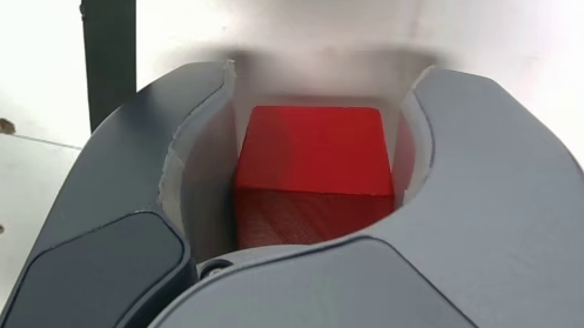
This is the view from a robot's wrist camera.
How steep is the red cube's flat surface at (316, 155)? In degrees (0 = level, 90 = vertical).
83°
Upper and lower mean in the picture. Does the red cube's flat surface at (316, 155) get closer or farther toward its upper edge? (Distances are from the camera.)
farther
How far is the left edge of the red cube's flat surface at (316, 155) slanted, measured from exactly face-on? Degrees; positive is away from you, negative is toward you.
-3
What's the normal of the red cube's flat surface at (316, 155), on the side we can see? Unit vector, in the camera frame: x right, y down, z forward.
x=0.00, y=-0.71, z=-0.70
